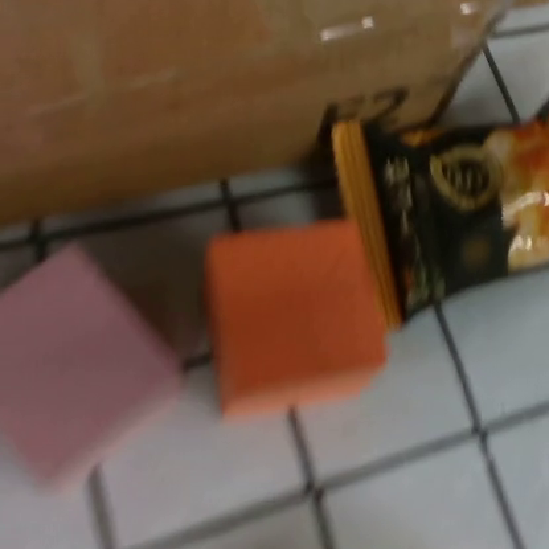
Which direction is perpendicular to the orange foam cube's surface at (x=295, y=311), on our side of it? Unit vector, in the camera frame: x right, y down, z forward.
[0.10, -0.31, -0.95]
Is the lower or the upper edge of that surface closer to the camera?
lower
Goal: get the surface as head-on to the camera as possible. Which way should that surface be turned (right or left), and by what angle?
turn it left by 7°
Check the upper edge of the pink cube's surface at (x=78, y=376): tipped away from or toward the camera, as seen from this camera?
toward
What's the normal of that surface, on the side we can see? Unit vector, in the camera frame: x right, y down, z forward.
[0.28, 0.23, -0.93]
